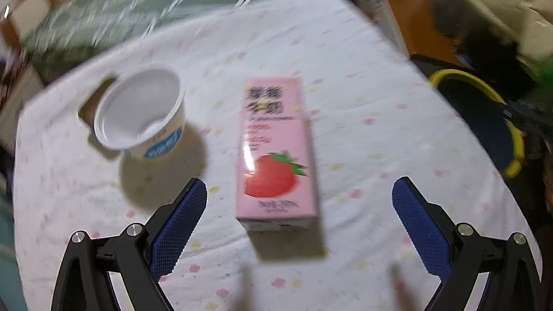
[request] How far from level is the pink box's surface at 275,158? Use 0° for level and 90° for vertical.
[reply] 1 degree
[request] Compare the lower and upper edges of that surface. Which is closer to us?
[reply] lower
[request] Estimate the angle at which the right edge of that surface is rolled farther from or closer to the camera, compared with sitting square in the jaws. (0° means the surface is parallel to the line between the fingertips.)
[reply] 0 degrees
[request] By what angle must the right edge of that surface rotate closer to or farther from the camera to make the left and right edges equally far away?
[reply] turn it 4 degrees farther from the camera
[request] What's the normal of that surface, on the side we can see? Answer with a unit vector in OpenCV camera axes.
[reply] [-0.05, -0.46, -0.88]
